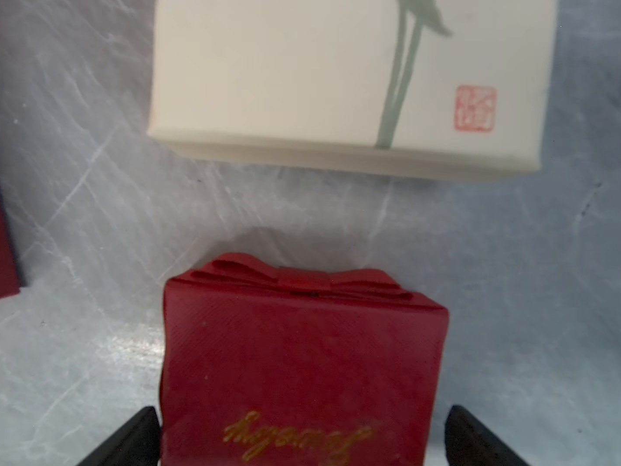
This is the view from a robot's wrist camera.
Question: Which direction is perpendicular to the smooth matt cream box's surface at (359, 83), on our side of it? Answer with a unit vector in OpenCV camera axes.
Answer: (0.04, 0.04, -1.00)

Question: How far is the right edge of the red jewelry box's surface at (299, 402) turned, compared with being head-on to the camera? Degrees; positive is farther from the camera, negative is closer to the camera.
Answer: 1

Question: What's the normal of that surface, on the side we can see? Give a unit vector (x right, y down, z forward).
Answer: (0.05, 0.03, -1.00)

